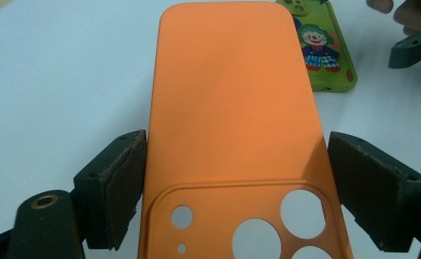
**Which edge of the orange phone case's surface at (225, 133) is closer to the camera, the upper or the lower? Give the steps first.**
Normal (right, down, forward): x=-0.03, y=-0.43, z=-0.90
Result: lower

